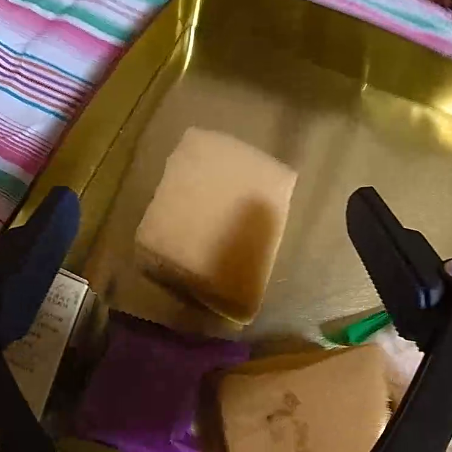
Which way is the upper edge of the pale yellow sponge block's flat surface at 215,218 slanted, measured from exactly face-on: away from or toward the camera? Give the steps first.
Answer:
Normal (right, down, forward): x=0.26, y=-0.30, z=-0.92
Result: away from the camera
